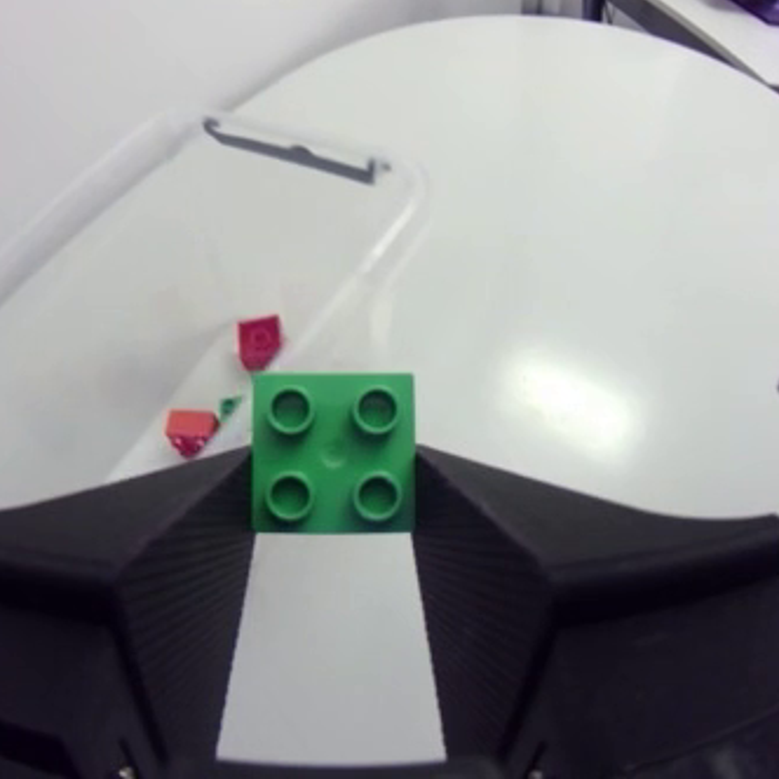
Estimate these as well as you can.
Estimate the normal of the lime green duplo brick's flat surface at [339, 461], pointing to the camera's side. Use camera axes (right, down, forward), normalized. (0.09, -0.09, -0.99)
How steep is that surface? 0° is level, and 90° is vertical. 24°
